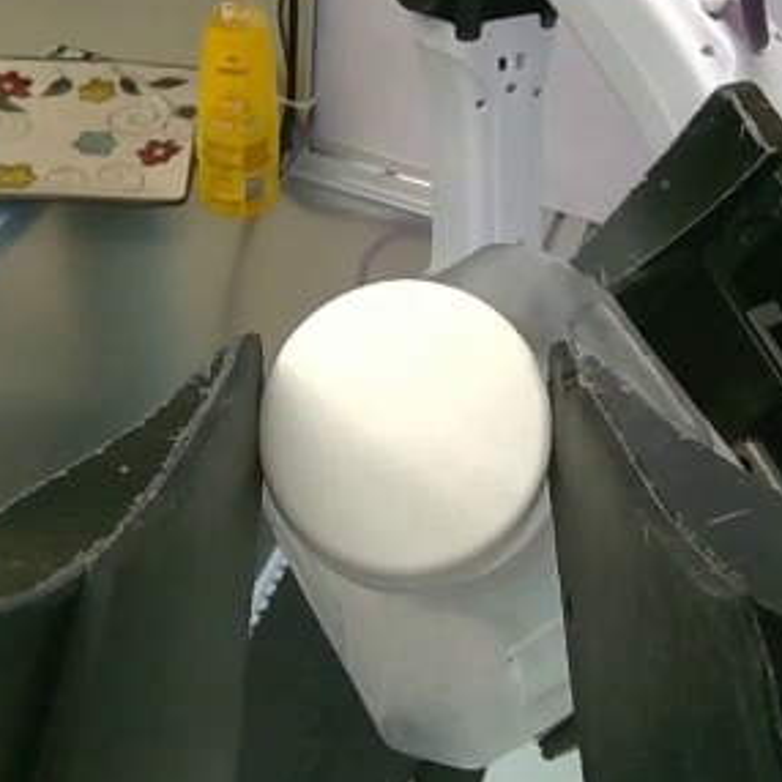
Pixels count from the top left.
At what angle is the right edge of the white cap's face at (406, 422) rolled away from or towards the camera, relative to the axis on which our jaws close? 1 degree away
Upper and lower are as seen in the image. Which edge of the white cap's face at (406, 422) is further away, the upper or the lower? upper
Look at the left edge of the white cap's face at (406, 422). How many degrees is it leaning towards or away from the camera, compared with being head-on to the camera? 1 degree away
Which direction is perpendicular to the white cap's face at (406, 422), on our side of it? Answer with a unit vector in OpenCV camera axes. (-0.02, -0.38, -0.92)
